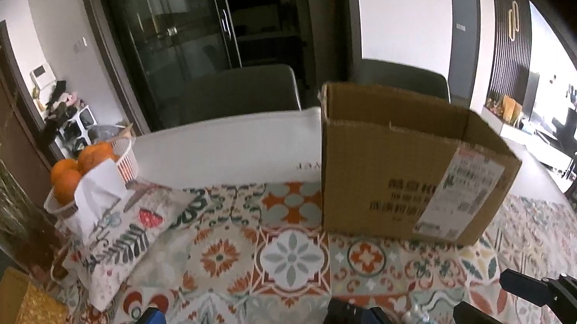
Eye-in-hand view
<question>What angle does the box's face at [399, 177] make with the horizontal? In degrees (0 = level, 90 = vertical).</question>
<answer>89 deg</answer>
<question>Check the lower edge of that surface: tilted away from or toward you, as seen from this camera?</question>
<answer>away from me</answer>
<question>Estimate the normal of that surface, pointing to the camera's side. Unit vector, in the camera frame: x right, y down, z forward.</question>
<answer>x=-0.16, y=0.56, z=-0.81</answer>
